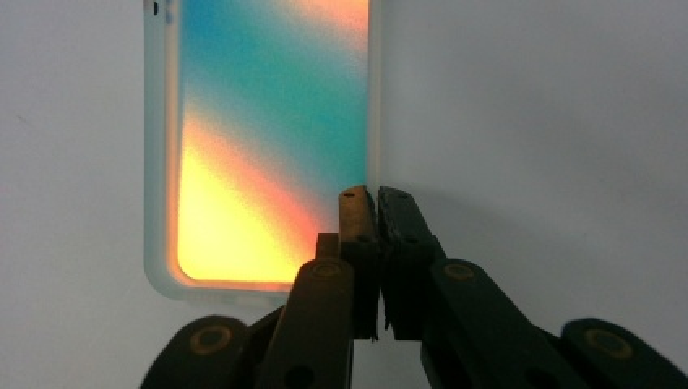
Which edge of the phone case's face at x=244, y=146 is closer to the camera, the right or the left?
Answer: the right edge
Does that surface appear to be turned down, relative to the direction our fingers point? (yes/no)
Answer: no
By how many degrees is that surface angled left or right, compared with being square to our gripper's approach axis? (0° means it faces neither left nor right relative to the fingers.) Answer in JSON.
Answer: {"direction": "left", "degrees": 9}
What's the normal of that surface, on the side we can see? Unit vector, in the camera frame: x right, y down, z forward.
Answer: x=-0.14, y=0.07, z=-0.99
